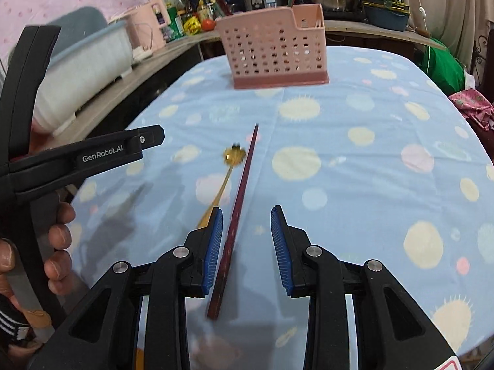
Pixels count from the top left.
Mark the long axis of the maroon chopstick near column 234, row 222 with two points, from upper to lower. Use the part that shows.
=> column 256, row 123 and column 212, row 319
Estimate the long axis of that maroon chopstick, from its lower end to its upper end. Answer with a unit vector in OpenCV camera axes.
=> [0.17, -0.78, 0.60]
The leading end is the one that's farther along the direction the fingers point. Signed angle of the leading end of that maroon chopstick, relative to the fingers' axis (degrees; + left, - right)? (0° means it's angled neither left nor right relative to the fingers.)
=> -11
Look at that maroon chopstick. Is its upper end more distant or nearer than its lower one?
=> More distant.
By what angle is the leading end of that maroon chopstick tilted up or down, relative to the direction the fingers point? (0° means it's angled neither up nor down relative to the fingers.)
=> 32° up.
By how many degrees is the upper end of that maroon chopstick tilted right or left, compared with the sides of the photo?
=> 13° right.
